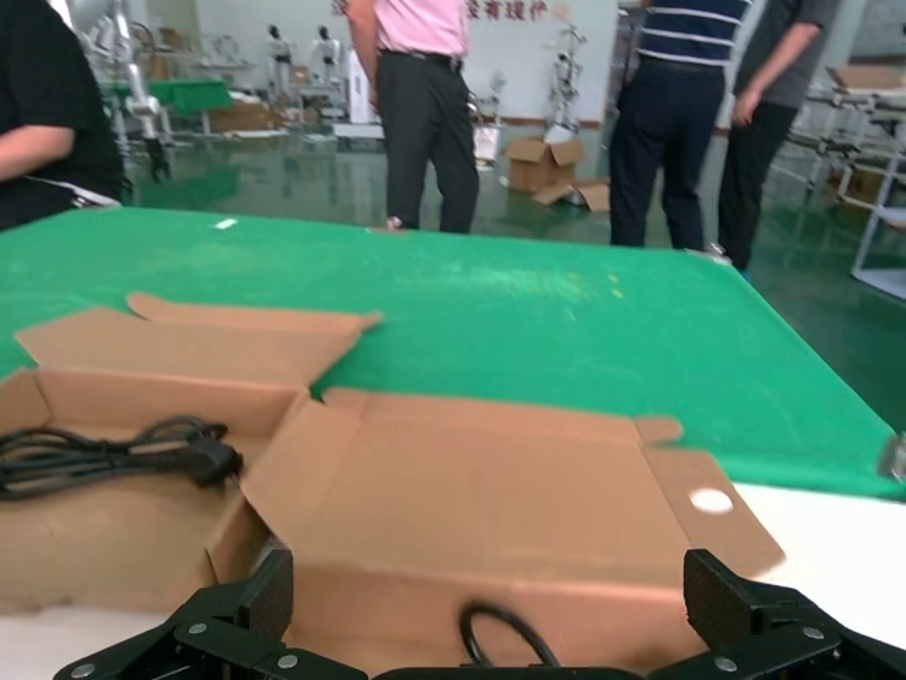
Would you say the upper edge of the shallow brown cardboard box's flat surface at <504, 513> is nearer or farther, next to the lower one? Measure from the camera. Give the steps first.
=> Normal (right, down, forward): (0.06, -0.94, -0.34)
Result: farther
